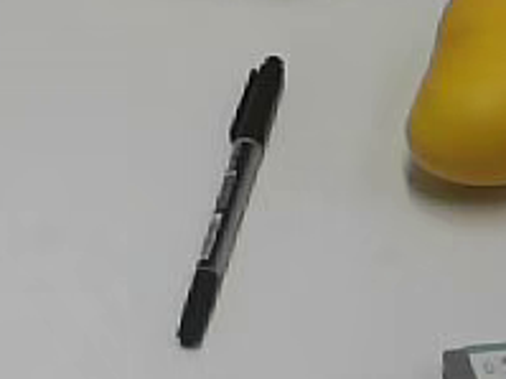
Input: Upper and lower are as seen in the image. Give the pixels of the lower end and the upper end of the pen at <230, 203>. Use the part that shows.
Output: <187, 348> and <274, 56>
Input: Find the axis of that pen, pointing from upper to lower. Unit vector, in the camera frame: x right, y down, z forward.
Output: (-0.20, 0.71, -0.67)
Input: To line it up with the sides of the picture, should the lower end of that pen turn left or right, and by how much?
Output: turn it right by 17 deg
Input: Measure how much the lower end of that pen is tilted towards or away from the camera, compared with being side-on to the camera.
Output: towards the camera by 42 deg
